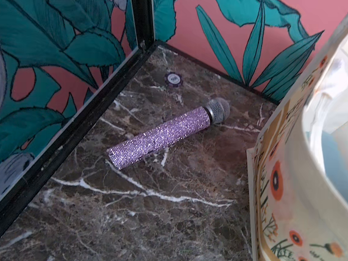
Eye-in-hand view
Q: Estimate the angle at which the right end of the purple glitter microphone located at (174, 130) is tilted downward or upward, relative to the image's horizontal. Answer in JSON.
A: {"direction": "up", "degrees": 25}
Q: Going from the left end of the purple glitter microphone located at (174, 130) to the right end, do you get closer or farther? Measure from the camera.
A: farther
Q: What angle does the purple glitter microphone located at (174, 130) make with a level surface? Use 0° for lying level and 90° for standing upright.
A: 2°
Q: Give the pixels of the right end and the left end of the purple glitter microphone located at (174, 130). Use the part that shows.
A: (229, 104) and (110, 161)
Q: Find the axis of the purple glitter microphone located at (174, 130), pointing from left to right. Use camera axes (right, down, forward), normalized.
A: [0.87, -0.43, 0.26]
